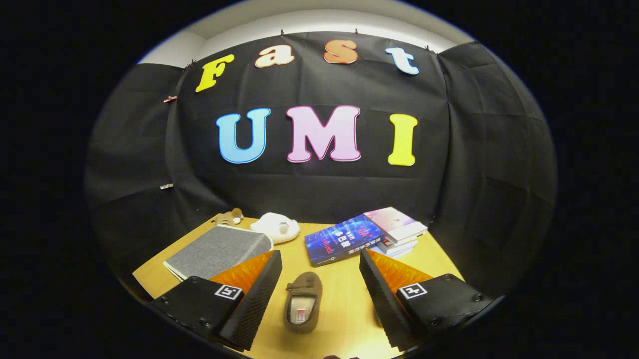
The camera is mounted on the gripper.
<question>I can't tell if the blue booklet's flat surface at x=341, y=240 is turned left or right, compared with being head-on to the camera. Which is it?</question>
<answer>Left</answer>
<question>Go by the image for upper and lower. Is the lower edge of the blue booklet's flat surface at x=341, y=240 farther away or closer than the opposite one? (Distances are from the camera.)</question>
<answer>Closer</answer>
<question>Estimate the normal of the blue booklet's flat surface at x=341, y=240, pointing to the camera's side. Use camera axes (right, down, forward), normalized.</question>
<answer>x=-0.27, y=-0.91, z=-0.30</answer>
